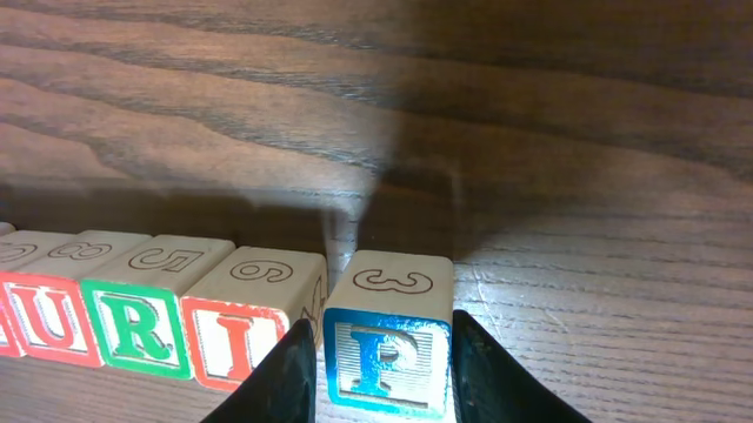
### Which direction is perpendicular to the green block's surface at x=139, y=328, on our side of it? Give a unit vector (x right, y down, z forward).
x=-0.19, y=0.31, z=-0.93

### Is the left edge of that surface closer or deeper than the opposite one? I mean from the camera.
Deeper.

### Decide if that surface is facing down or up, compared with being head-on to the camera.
Down.

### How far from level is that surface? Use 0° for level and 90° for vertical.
1°.

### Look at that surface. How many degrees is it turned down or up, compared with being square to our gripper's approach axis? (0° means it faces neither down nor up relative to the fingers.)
6° up.

